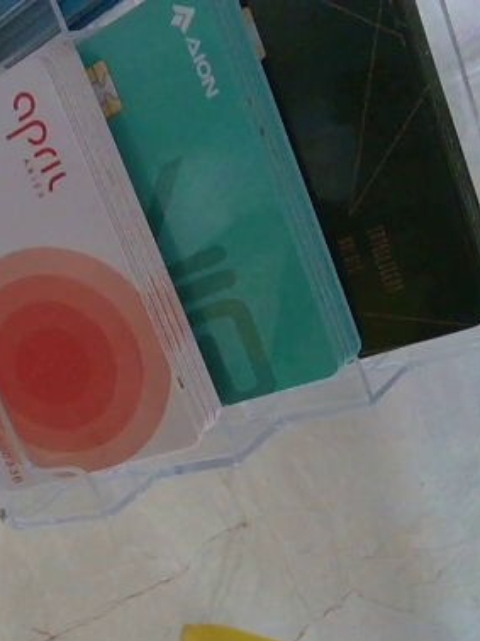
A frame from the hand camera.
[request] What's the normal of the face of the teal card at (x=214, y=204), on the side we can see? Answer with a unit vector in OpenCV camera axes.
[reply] (-0.07, 0.17, -0.98)
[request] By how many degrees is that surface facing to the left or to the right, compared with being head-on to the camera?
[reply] to the left by 6 deg
